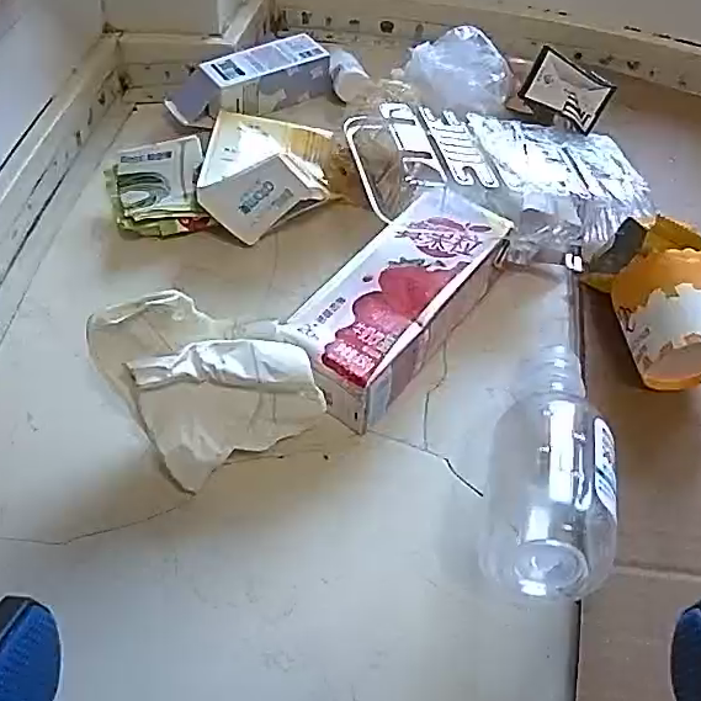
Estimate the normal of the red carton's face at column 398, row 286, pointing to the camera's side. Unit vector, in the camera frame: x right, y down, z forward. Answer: x=0.04, y=-0.61, z=-0.79
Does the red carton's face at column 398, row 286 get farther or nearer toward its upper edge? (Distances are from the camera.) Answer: farther
